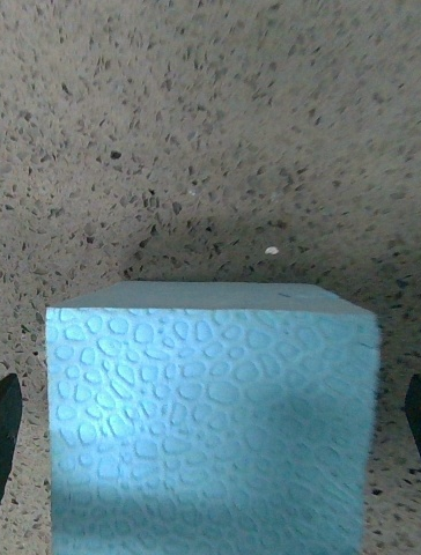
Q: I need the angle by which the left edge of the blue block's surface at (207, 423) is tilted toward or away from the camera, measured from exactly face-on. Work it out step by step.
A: Normal (right, down, forward): x=-0.02, y=0.09, z=-1.00
Result: away by 2 deg
